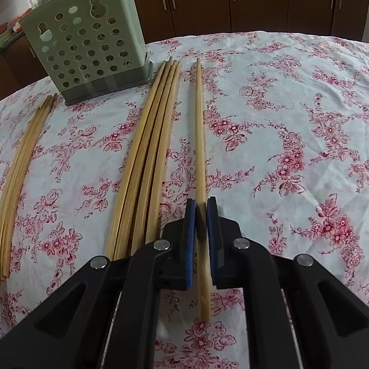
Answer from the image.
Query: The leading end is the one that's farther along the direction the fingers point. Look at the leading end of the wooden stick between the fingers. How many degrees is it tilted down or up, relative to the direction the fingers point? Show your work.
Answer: Ends: upper (198, 58); lower (204, 321)
Axis, lower to upper (right, down, forward): (0.02, -0.88, 0.48)
Fingers: (0.07, -0.40, 0.91)
Result: Up by 38 deg
